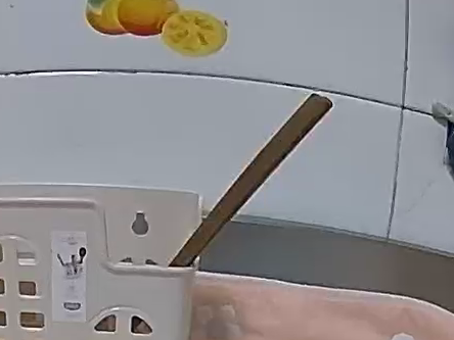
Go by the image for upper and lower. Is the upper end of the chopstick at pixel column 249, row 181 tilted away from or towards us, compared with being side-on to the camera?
towards
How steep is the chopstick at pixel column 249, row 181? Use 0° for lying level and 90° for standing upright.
54 degrees
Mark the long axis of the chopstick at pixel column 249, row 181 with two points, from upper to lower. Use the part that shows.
column 324, row 95 and column 174, row 269
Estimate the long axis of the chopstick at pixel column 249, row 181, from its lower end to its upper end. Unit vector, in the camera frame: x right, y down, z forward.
(0.58, -0.73, -0.36)
